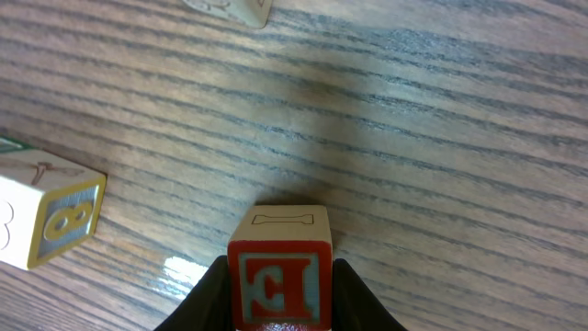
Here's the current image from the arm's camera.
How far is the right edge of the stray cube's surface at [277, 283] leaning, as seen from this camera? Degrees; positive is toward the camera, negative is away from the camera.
5
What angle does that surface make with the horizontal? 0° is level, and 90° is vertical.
9°.
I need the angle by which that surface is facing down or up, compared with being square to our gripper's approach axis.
Up by 22°.
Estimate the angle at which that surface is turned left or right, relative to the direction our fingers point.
Left by 1°.
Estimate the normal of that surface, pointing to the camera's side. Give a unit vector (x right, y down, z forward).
[-0.02, 0.04, -1.00]
